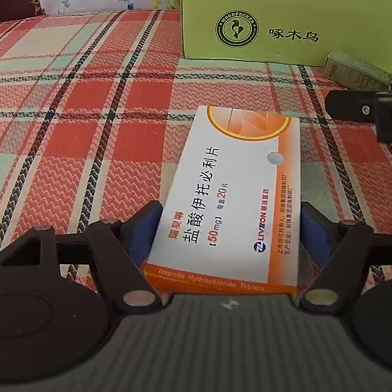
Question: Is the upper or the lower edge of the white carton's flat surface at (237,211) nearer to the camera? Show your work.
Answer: Normal (right, down, forward): x=-0.07, y=-0.56, z=-0.82
Result: The lower edge

